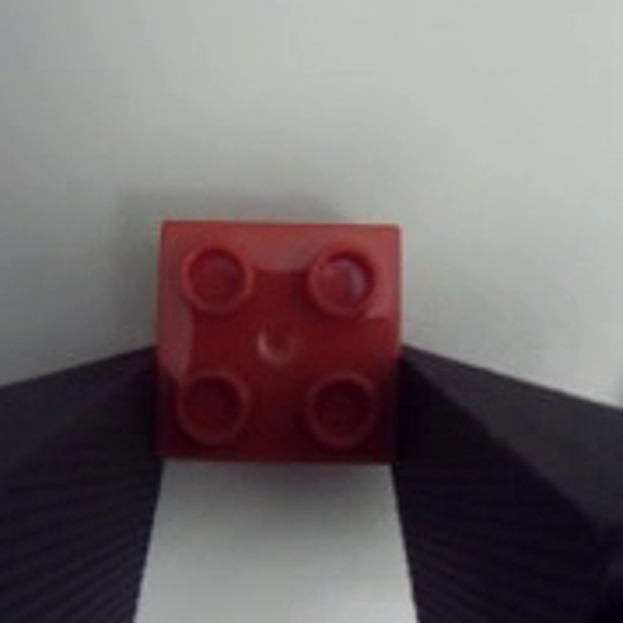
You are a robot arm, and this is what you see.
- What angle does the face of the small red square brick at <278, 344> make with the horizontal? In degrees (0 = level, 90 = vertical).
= 7°
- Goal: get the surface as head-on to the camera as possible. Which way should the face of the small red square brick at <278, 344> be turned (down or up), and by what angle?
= turn it 6° up
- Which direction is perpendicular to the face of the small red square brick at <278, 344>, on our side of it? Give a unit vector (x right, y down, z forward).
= x=0.03, y=0.06, z=-1.00
